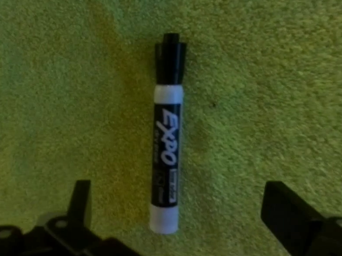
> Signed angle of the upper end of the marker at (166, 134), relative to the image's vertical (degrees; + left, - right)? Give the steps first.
Ends: upper (170, 33); lower (163, 233)
Result: -2
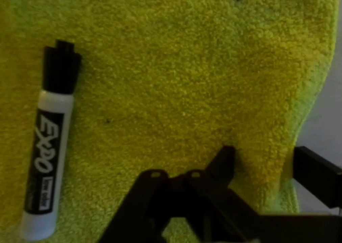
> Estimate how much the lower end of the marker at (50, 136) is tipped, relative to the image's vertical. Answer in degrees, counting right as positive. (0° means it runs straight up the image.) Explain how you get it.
Ends: lower (36, 240); upper (63, 41)
Result: -8
